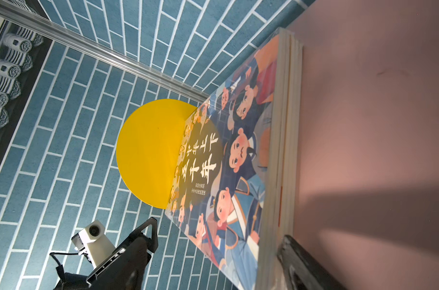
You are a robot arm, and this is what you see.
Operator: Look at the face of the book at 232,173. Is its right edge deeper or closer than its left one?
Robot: Closer.
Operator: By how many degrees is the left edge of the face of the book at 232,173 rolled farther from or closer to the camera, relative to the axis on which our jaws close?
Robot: 62 degrees farther.
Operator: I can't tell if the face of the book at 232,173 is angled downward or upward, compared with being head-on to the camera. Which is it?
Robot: Up.
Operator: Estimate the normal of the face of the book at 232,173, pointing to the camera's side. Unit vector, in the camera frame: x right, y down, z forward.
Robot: (-0.85, -0.27, -0.44)
